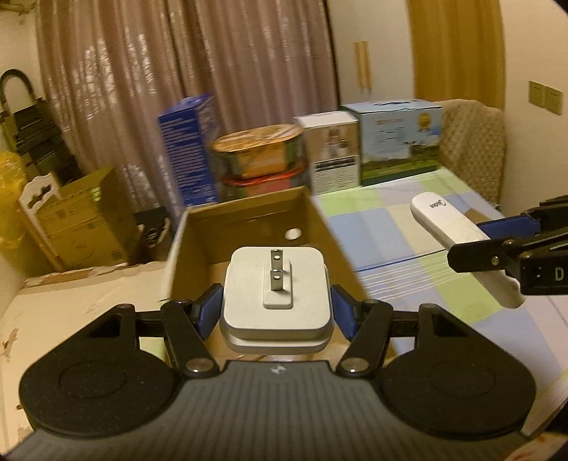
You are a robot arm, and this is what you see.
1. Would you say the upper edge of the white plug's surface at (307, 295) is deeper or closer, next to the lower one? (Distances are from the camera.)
deeper
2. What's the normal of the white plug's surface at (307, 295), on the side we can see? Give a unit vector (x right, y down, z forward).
[0.01, -0.73, -0.68]
